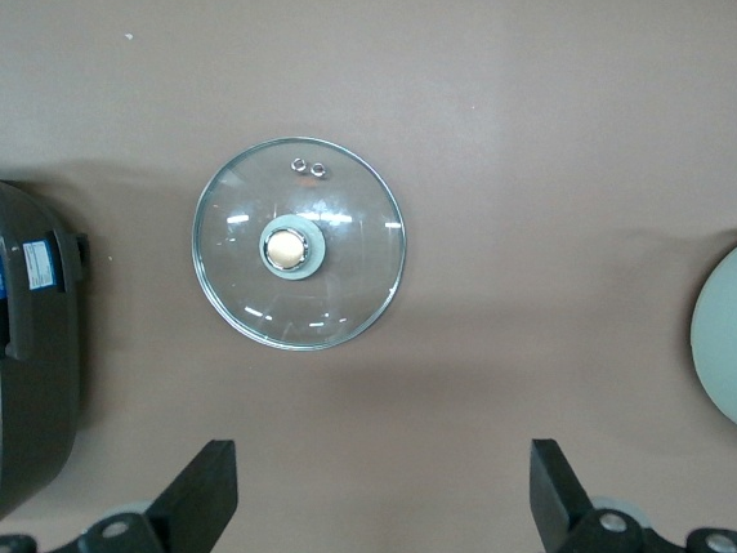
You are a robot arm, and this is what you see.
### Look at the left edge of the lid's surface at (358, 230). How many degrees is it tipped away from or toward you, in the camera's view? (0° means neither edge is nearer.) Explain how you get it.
Normal (right, down, forward): [-0.10, 0.15, -0.98]
Result: 7° away

